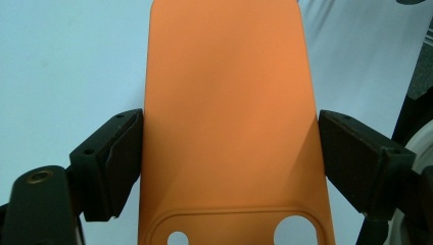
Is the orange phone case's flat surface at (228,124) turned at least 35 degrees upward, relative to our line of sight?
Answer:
No
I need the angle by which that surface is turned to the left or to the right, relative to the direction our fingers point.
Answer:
3 degrees right
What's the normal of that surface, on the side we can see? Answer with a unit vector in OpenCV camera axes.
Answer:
(0.04, -0.23, -0.97)
